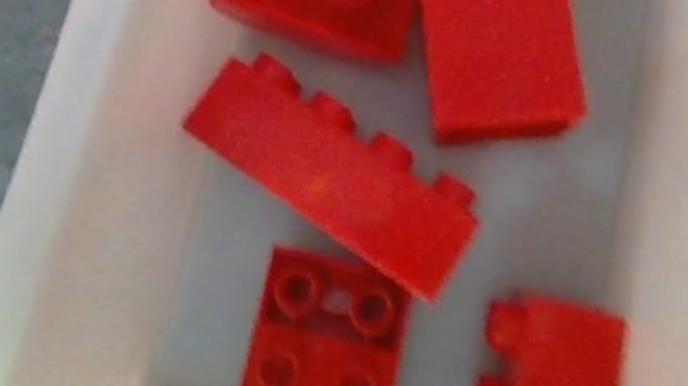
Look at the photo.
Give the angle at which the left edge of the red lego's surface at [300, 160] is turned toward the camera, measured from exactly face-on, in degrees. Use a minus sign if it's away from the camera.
-9
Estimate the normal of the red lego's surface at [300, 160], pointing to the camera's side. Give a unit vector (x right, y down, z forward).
x=-0.10, y=-0.08, z=-0.99
